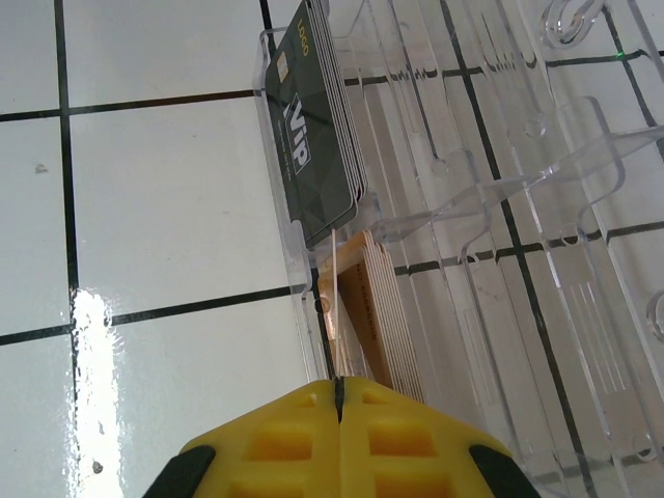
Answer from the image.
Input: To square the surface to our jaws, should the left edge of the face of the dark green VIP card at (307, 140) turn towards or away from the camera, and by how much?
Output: turn it 58° towards the camera
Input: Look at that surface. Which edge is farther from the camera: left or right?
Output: left
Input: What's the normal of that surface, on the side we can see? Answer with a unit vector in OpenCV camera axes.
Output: [-0.86, 0.05, -0.51]
